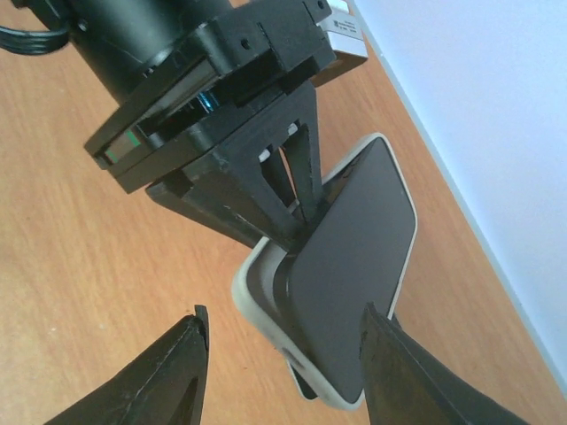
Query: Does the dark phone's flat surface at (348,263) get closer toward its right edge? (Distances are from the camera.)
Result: Nope.
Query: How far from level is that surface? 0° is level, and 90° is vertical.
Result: 28°.
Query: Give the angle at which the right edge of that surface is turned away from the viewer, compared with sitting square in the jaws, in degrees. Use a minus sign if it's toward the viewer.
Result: 49
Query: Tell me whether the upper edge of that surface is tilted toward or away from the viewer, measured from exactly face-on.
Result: Away.
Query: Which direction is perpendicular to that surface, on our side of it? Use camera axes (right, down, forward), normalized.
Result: x=0.75, y=-0.22, z=-0.63
